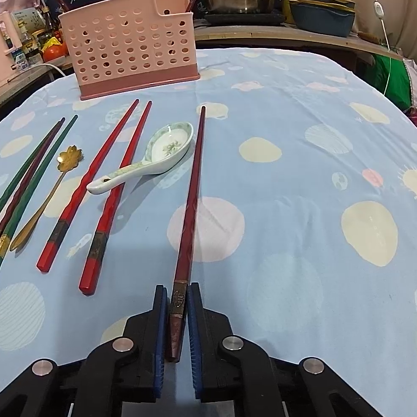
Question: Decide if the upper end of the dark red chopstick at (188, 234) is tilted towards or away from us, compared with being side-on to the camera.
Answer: away

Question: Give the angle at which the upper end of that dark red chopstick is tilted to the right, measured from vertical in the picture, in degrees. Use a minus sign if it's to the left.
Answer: 8

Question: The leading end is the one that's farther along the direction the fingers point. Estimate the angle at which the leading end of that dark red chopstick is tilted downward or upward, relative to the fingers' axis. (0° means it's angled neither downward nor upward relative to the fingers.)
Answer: 36 deg up

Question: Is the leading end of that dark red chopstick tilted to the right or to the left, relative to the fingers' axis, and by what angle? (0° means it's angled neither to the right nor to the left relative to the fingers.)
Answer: 9 deg right

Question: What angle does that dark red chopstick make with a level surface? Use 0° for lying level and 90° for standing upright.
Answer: 0 deg

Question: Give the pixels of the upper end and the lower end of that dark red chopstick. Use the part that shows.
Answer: (204, 105) and (170, 362)

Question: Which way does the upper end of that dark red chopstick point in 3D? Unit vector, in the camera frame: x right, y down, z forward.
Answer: [0.05, -0.72, 0.69]

